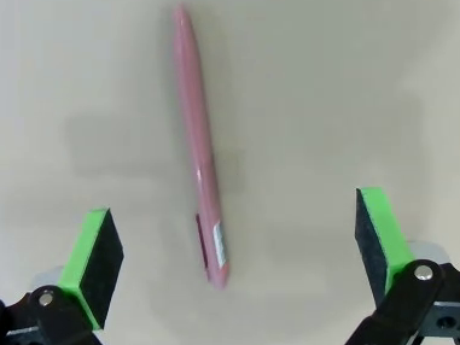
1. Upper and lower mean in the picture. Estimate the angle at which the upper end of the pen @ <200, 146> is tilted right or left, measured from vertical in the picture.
left by 8 deg
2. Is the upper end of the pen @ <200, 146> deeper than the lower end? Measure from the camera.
nope
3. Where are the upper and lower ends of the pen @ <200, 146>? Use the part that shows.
<181, 5> and <221, 287>
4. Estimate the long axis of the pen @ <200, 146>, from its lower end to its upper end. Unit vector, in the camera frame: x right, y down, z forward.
[-0.09, -0.85, -0.51]
